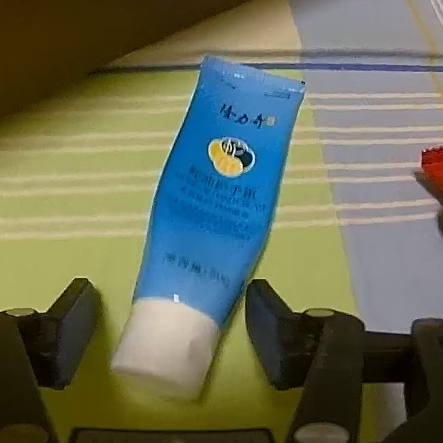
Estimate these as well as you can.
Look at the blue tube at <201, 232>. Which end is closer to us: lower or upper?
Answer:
the lower end
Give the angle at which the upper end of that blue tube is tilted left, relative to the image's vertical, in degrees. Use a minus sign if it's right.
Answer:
-17
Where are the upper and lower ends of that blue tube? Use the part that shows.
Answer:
<250, 65> and <149, 396>
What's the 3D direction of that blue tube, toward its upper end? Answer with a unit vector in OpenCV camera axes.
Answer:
(0.26, -0.89, 0.37)
